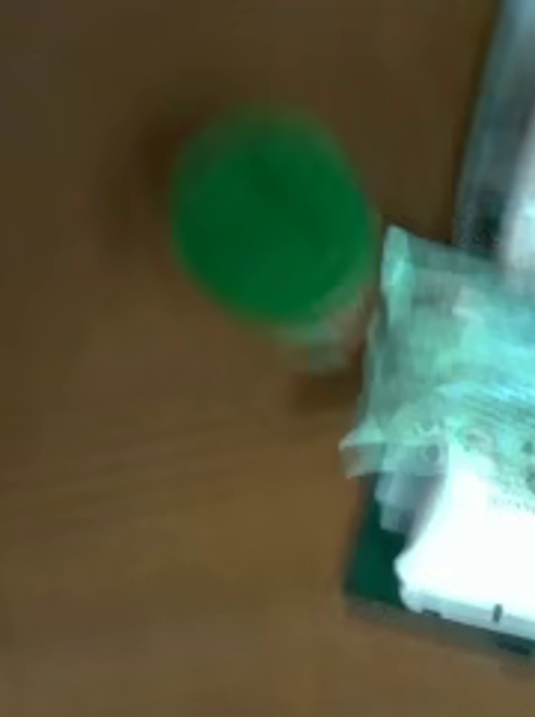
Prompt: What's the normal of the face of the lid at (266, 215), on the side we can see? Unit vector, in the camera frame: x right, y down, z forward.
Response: x=-0.28, y=-0.15, z=-0.95

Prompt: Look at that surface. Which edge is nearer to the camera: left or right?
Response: Right

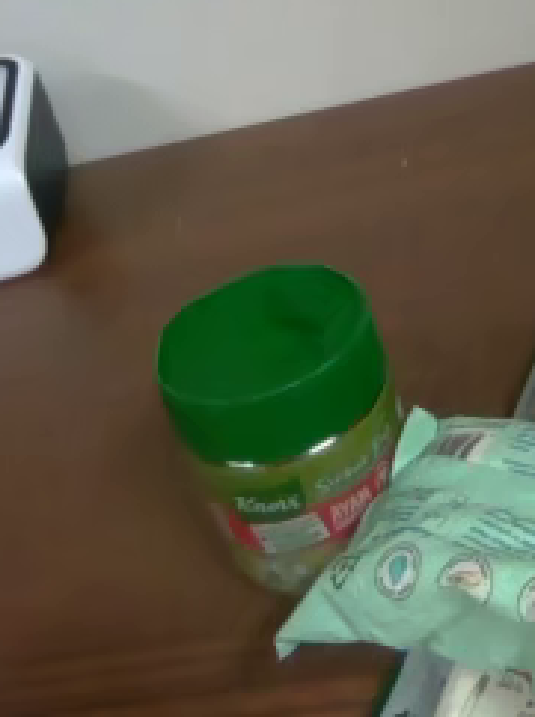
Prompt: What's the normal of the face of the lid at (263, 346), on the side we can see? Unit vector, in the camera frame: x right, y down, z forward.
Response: x=-0.27, y=-0.73, z=-0.62

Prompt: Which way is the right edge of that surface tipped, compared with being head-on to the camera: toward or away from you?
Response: Toward

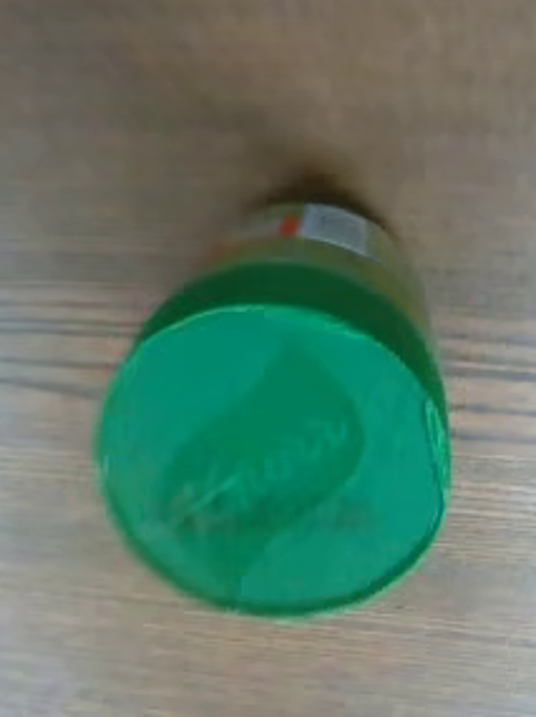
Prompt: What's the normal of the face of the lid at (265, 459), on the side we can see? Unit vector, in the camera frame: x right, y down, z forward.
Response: x=-0.12, y=0.33, z=-0.94

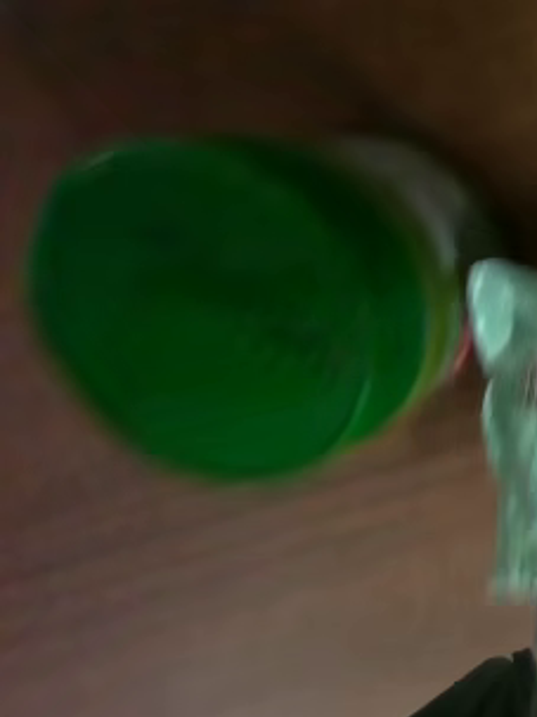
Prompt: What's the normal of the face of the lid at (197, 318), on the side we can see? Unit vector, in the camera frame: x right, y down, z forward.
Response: x=-0.51, y=0.26, z=-0.82

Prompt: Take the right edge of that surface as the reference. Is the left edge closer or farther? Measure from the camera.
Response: Farther

